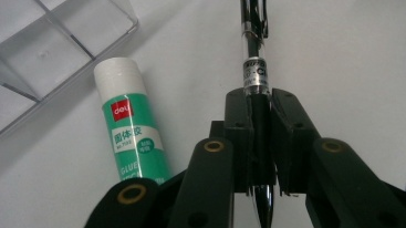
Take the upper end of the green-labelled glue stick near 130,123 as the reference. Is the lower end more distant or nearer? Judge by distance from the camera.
nearer
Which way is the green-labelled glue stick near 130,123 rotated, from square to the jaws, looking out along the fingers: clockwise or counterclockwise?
counterclockwise
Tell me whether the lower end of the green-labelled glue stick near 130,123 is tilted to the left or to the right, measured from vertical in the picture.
to the right
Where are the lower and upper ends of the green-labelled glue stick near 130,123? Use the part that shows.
148,188 and 113,58
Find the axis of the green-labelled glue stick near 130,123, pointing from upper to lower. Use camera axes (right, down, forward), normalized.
(0.34, 0.89, -0.31)
